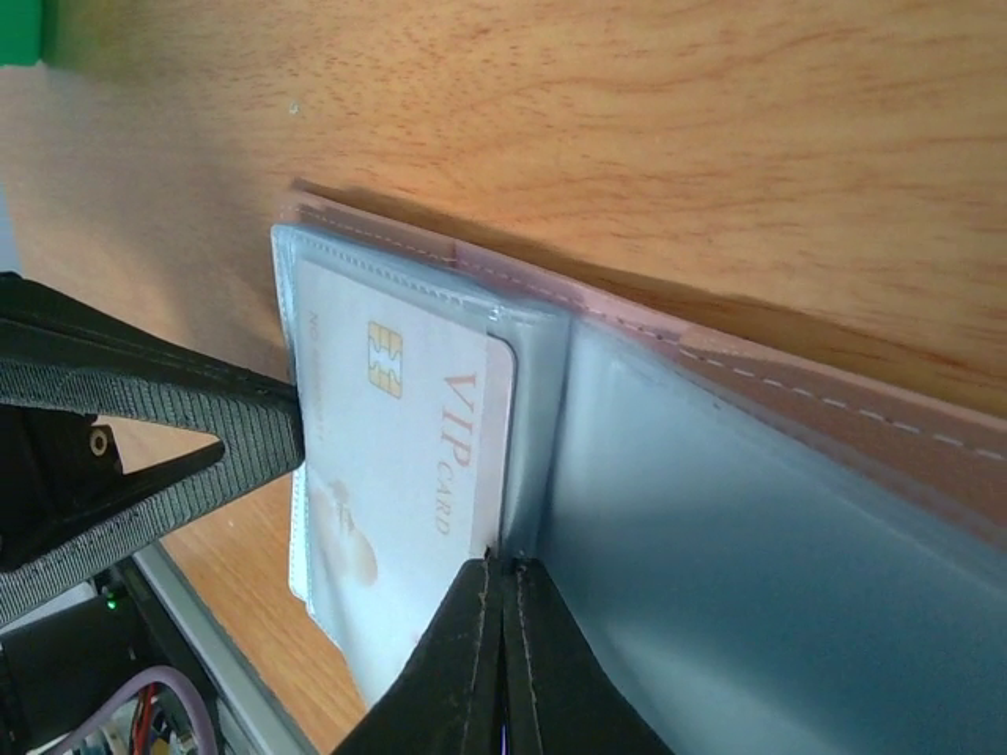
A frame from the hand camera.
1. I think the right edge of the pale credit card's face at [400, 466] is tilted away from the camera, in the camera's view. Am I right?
No
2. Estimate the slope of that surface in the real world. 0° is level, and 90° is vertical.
1°
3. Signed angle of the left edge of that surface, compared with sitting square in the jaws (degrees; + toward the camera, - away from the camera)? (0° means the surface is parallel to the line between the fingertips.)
-45
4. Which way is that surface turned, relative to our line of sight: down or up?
Down
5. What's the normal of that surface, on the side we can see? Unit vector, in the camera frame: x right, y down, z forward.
(-0.71, 0.20, -0.67)
